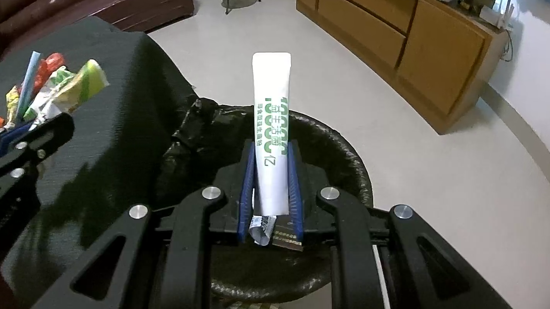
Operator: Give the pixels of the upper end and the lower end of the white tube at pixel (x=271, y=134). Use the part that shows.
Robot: (x=271, y=52) and (x=271, y=215)
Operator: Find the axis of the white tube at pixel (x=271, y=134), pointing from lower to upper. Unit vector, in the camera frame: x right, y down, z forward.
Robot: x=-0.01, y=-1.00, z=0.09
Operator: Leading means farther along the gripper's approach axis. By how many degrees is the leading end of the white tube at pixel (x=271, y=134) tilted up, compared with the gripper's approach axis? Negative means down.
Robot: 54
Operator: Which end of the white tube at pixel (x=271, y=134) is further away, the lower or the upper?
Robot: upper
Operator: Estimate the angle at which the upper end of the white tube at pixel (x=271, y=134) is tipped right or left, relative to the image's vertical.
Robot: 0°
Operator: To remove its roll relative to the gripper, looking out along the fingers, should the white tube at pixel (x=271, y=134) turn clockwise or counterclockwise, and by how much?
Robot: 0°
